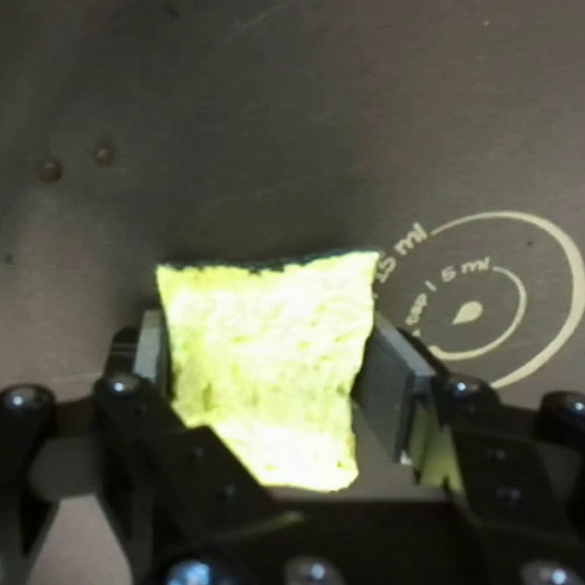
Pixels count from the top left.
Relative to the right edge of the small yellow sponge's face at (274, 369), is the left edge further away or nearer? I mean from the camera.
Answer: nearer
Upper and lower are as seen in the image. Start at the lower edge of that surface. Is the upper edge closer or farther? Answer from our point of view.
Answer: closer
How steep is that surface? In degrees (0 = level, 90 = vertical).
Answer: 21 degrees
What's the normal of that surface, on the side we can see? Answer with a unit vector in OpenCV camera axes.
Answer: [0.25, 0.16, -0.96]
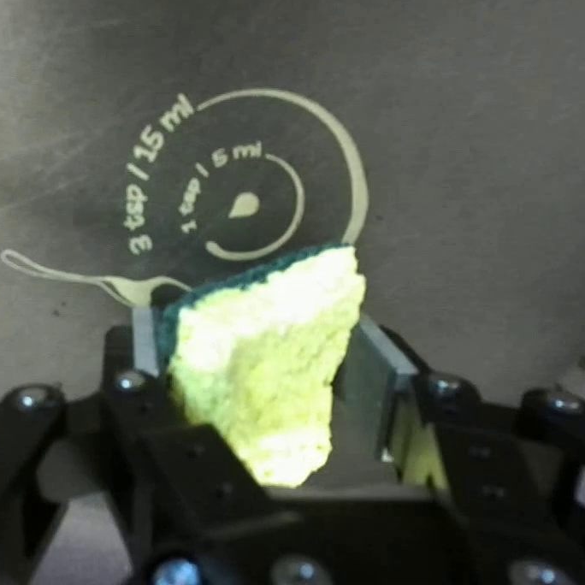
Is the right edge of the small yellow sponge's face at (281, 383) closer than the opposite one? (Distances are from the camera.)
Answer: no
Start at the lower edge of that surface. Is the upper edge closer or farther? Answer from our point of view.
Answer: closer
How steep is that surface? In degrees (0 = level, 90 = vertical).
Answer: 26 degrees
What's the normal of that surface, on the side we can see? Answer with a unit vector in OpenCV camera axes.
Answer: [0.62, 0.27, -0.74]
